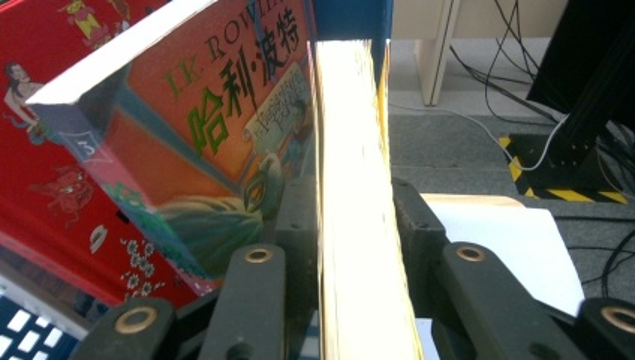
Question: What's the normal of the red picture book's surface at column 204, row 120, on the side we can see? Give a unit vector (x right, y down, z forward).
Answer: [0.95, 0.10, -0.31]

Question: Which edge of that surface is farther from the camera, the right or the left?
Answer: Right

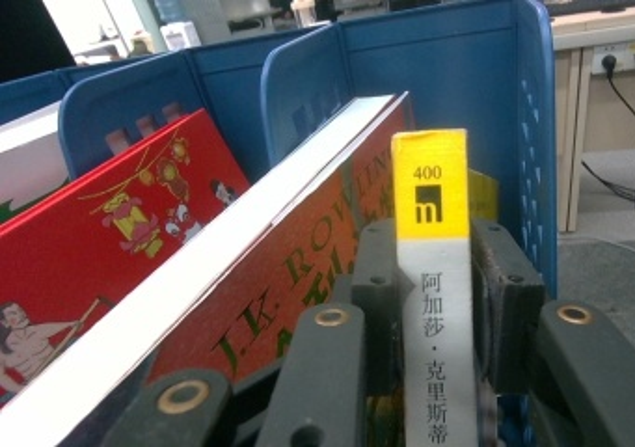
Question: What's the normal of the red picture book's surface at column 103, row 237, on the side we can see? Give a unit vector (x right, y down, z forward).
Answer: [0.87, -0.23, -0.44]

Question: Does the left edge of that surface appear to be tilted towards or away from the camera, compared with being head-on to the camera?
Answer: Towards

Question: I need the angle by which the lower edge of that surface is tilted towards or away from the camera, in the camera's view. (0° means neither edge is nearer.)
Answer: 16 degrees towards

